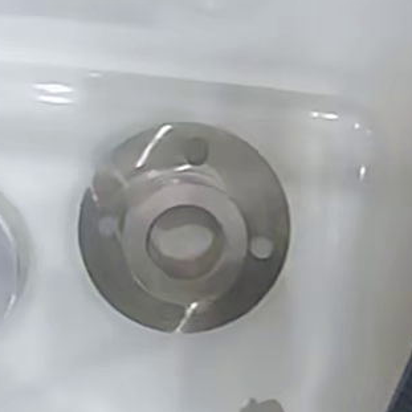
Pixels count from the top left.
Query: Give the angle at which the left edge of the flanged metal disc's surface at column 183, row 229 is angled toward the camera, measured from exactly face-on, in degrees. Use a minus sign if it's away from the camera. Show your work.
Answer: Normal (right, down, forward): [0.07, 0.16, -0.99]
Result: 2
